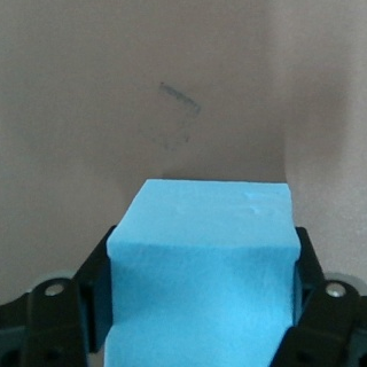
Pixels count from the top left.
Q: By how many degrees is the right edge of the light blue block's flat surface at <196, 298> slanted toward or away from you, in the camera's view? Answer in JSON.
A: {"direction": "toward", "degrees": 6}
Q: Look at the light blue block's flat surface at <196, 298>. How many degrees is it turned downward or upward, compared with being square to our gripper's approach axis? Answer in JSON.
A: {"direction": "none", "degrees": 0}
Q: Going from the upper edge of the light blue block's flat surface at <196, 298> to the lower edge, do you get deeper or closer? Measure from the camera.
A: deeper
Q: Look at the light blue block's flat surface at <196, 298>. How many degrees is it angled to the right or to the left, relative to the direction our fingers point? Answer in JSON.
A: {"direction": "none", "degrees": 0}
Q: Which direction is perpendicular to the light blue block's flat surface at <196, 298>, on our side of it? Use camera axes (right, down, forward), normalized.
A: x=-0.12, y=0.28, z=-0.95
